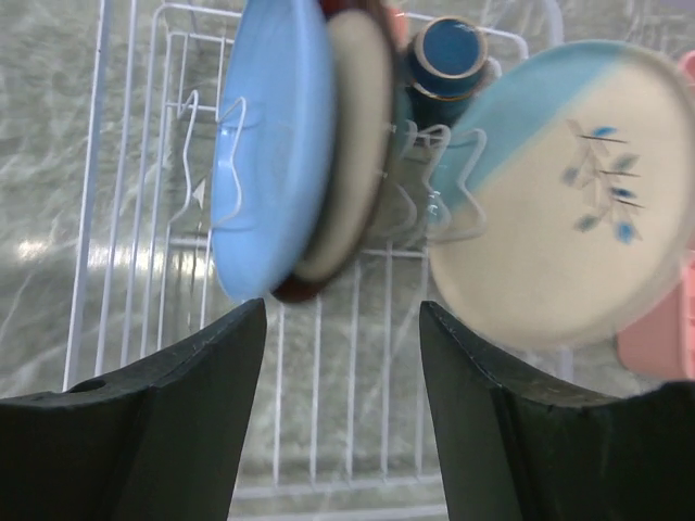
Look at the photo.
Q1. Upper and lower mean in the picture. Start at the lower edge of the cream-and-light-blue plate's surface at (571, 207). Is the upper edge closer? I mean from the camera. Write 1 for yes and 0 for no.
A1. 0

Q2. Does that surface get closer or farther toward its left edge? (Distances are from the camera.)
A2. farther

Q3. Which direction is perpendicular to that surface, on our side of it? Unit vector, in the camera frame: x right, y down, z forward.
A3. [-0.83, -0.13, -0.55]

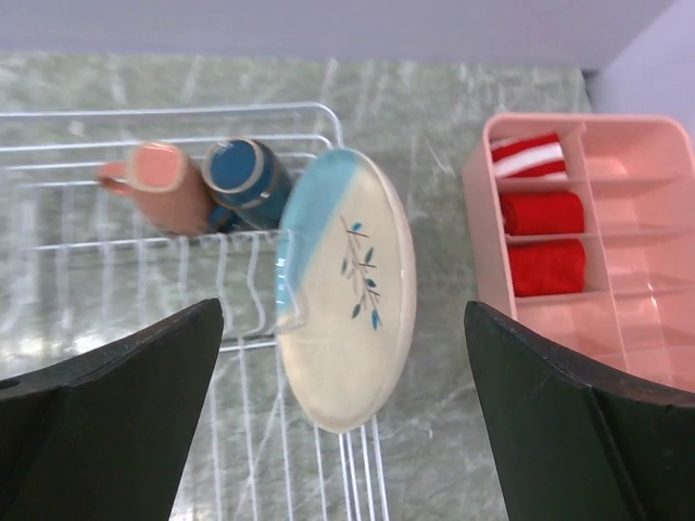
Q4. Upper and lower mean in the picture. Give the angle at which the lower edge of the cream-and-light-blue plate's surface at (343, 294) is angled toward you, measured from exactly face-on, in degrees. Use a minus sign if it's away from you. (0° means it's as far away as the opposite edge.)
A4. 0

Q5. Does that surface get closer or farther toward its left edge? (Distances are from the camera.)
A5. farther

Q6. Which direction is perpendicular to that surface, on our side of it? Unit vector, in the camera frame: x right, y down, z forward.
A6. [-0.87, -0.04, -0.49]

